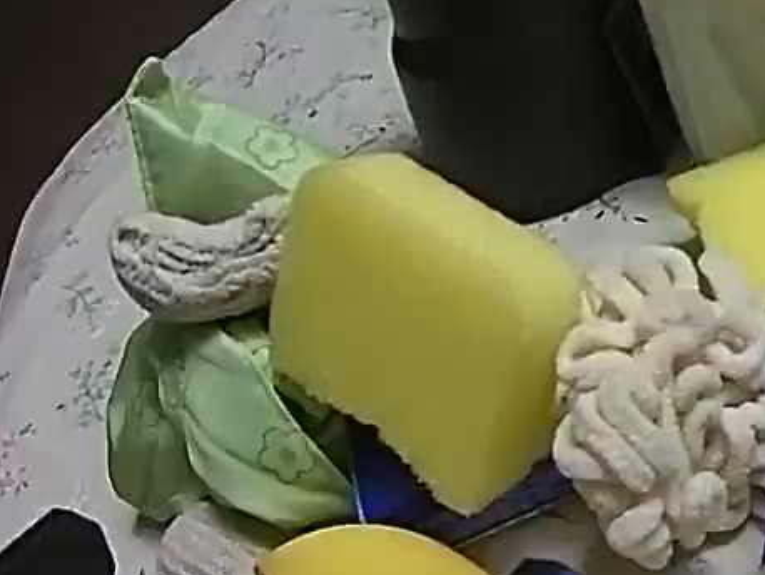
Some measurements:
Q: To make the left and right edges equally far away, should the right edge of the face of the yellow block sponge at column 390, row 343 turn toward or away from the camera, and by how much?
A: turn it 40° away from the camera
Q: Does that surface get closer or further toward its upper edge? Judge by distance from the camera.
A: closer
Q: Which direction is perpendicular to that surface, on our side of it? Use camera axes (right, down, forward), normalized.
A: [-0.63, 0.22, -0.74]
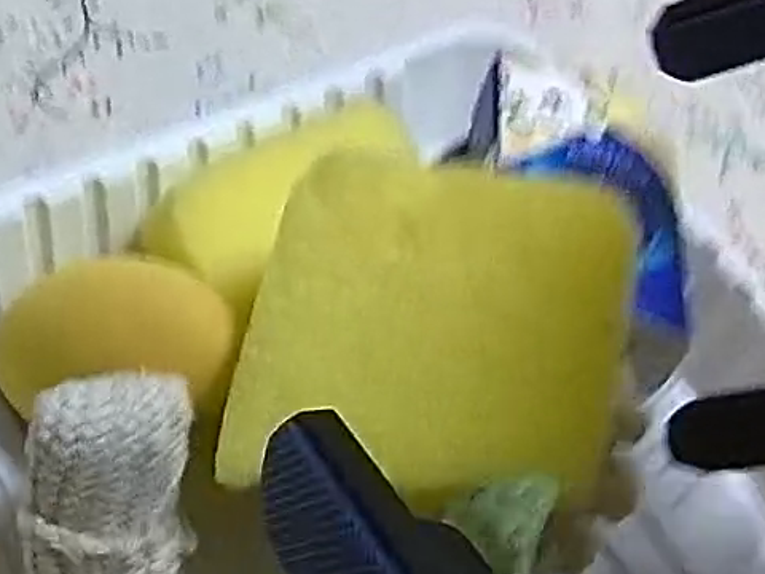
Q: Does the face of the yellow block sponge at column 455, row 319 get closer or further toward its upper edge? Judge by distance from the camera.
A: further
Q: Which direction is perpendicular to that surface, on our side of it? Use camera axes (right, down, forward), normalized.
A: [0.02, -0.27, -0.96]
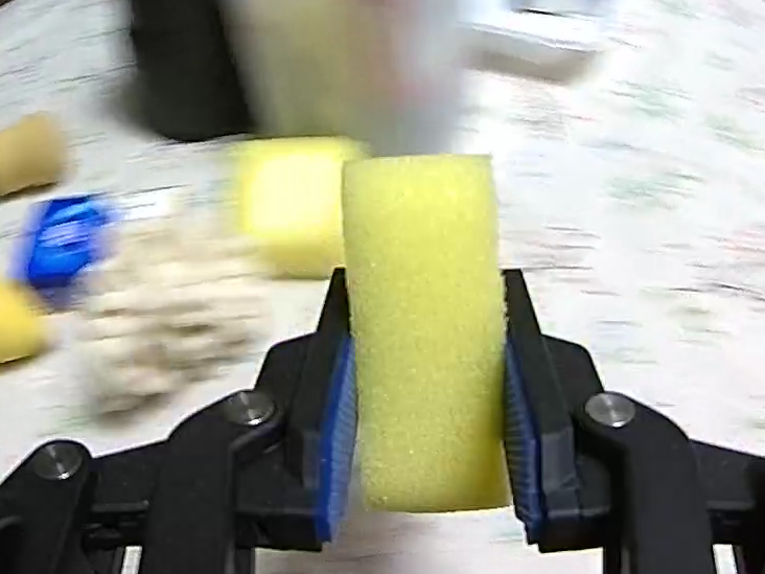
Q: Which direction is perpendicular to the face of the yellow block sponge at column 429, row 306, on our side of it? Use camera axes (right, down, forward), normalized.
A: [-0.08, -0.02, -1.00]
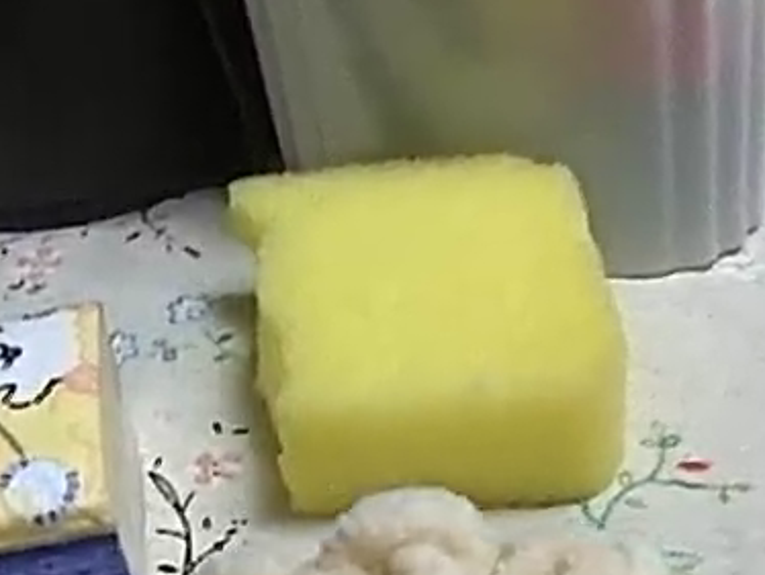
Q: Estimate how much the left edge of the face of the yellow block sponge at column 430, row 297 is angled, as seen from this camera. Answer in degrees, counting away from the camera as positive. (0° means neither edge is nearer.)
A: 8
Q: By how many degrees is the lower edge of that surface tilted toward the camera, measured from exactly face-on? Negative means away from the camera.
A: 50
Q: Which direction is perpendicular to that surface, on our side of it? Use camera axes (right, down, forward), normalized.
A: [-0.12, -0.77, -0.63]
